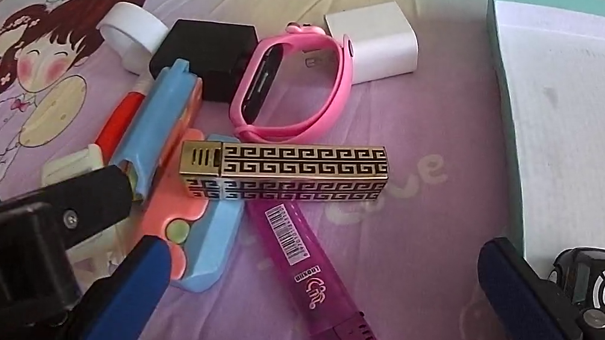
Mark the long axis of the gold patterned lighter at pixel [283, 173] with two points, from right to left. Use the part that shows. [388, 176] and [179, 167]
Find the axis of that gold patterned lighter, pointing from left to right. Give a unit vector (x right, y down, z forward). x=0.99, y=0.04, z=0.12
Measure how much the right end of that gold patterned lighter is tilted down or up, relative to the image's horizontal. Down by 2°.
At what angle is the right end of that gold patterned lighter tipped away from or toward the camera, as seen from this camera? Away by 4°.
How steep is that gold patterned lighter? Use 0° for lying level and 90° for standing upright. 16°.
